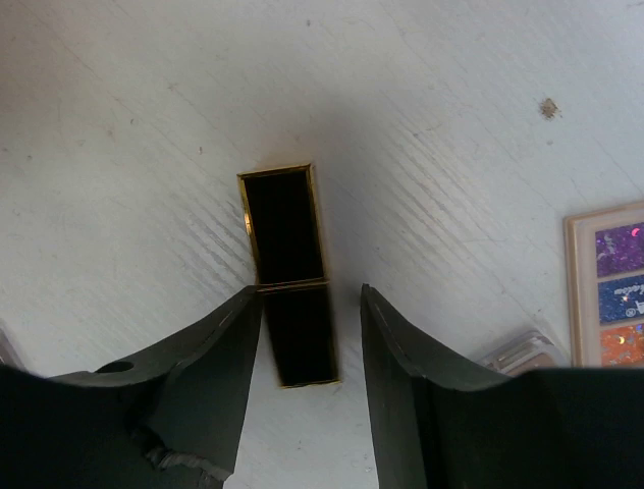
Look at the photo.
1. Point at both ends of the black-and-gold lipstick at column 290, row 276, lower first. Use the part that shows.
column 313, row 386 and column 268, row 169
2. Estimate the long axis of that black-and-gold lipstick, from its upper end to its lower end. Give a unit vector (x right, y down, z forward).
[0.17, 0.95, 0.26]
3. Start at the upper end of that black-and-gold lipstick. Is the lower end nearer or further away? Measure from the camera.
Further away
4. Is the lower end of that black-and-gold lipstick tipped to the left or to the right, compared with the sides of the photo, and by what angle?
Right by 12 degrees
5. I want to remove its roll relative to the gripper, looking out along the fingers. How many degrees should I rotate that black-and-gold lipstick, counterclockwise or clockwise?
Turn it CW by 12 degrees
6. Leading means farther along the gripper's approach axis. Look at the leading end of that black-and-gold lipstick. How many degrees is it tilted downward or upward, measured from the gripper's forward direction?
Up by 55 degrees
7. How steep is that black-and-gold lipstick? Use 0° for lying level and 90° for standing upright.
1 degree
